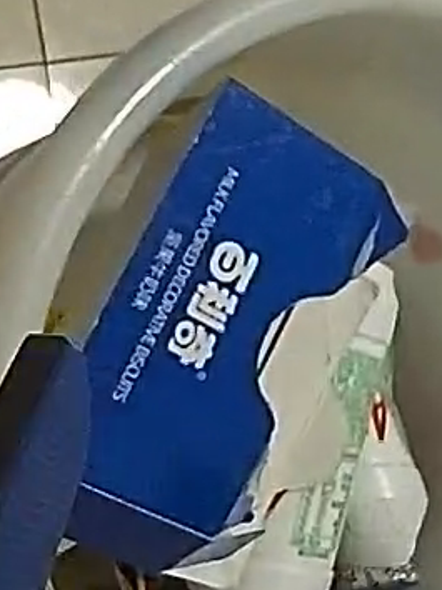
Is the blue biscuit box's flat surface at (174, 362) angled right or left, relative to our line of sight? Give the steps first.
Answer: Normal (right, down, forward): (0.44, 0.02, -0.90)
Result: Right
